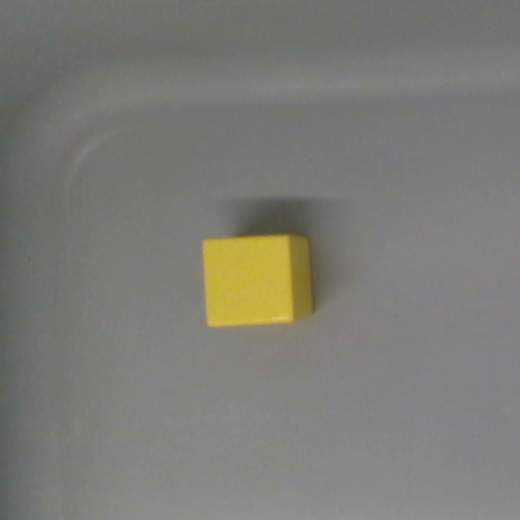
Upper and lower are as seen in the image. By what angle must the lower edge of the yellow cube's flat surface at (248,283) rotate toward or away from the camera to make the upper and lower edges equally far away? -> 0 degrees
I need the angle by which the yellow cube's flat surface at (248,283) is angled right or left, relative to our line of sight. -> 14 degrees left
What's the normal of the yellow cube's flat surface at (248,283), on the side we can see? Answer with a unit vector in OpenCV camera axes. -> (-0.24, -0.02, -0.97)
